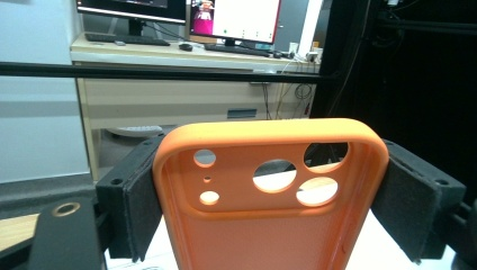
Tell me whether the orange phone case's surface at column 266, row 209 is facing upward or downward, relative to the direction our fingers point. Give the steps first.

Normal (right, down, forward): x=0.03, y=0.47, z=-0.88
Fingers: x=0.00, y=-0.30, z=0.95
Result: downward

